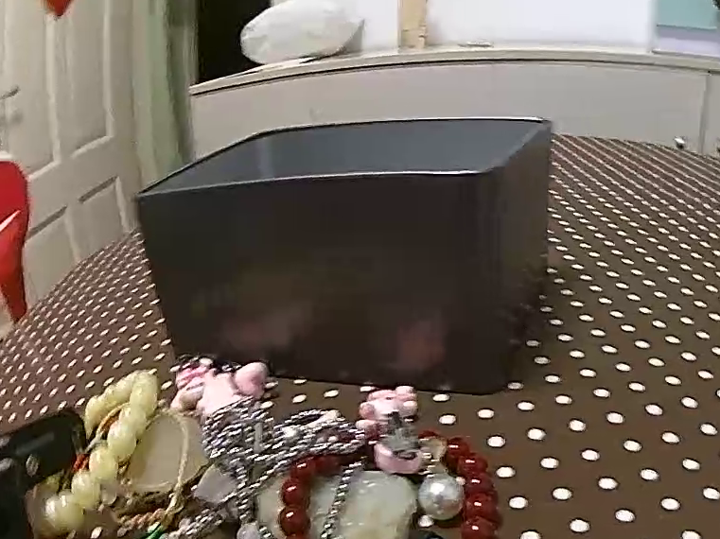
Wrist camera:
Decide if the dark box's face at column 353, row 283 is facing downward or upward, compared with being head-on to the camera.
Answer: Down.
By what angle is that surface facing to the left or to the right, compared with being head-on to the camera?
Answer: 28 degrees left.
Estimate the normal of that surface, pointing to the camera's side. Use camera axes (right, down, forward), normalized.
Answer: x=-0.43, y=0.40, z=-0.81
